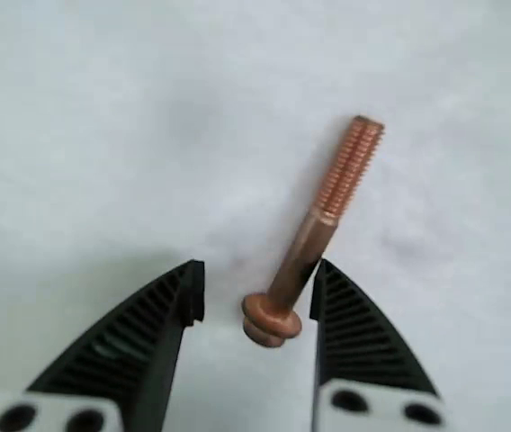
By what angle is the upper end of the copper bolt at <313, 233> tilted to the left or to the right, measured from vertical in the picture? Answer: 27 deg right
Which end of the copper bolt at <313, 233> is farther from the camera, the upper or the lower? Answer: Lower
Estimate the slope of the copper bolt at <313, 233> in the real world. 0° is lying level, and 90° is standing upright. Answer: 0 deg
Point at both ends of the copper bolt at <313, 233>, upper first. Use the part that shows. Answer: <371, 119> and <257, 344>
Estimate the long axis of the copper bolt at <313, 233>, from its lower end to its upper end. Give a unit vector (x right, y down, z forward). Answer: x=0.36, y=-0.85, z=-0.39
